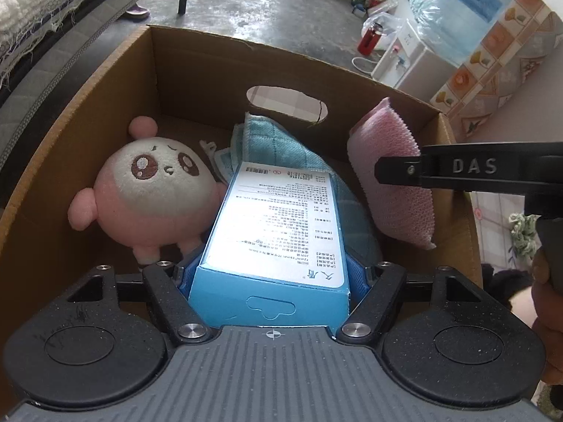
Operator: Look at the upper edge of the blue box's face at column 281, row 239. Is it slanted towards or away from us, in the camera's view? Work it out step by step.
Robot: Normal (right, down, forward): (0.08, -0.79, -0.61)
Result: away from us
